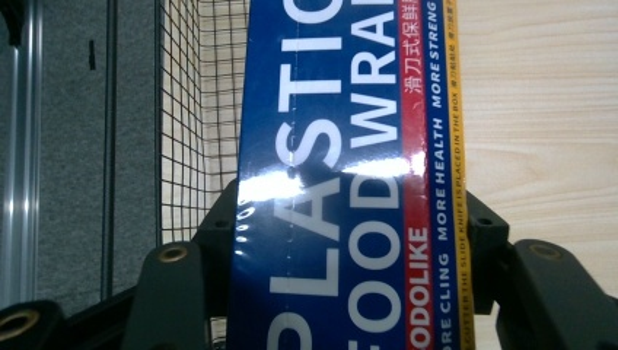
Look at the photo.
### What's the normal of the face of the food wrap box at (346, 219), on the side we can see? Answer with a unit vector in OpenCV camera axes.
[-0.09, -0.21, -0.97]

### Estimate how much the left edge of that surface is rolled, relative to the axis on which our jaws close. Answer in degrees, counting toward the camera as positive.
-5

